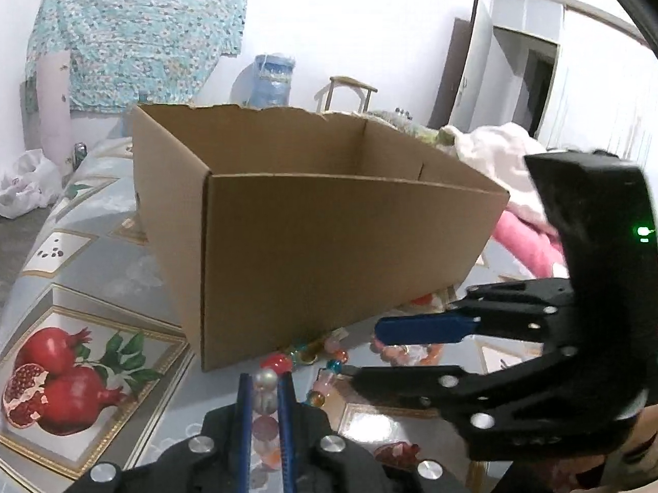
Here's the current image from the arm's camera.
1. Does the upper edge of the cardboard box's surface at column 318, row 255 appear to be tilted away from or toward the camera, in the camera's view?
toward
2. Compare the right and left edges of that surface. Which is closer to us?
left
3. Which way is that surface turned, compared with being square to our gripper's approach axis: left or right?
right
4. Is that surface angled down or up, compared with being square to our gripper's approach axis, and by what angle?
33° down
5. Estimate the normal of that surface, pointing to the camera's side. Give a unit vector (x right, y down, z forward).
x=0.56, y=0.56, z=-0.61
